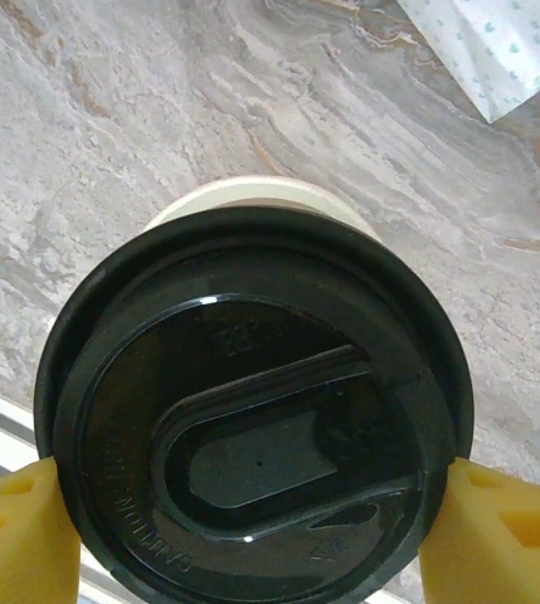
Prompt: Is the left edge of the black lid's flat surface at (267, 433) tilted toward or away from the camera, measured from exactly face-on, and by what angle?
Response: 4 degrees away from the camera.

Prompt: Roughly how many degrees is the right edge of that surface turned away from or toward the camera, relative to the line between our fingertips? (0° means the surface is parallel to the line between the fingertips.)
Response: 6 degrees toward the camera.

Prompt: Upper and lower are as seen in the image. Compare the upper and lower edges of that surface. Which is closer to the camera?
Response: The upper edge.

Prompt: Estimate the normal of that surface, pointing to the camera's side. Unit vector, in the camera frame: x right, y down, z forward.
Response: x=-0.05, y=0.19, z=-0.98

